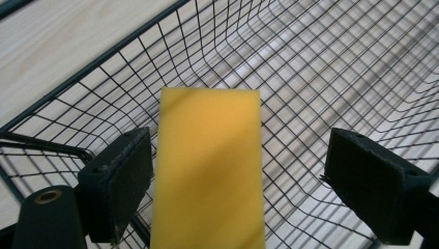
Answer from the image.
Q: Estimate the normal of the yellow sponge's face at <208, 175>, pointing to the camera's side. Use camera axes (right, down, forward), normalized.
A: (0.04, -0.26, -0.97)
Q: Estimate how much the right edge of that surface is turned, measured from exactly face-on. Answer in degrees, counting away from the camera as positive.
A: 0
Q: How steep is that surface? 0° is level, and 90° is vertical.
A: 3°
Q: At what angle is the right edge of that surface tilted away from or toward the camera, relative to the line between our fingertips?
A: away from the camera by 2°
